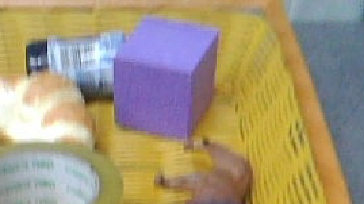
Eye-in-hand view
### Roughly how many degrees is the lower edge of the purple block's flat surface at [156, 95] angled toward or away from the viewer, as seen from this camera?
away from the viewer by 36°

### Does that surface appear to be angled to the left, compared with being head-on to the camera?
yes

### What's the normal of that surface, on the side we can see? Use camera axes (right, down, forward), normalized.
x=-0.33, y=0.55, z=-0.77

